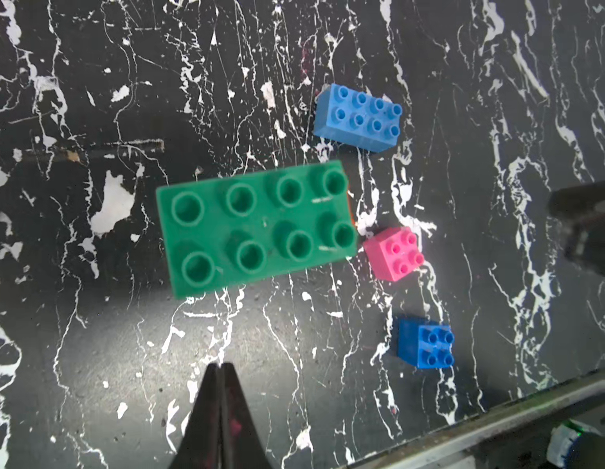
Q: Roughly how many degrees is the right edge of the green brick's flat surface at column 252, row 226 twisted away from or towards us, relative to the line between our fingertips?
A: away from us by 11°
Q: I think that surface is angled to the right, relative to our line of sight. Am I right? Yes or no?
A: yes
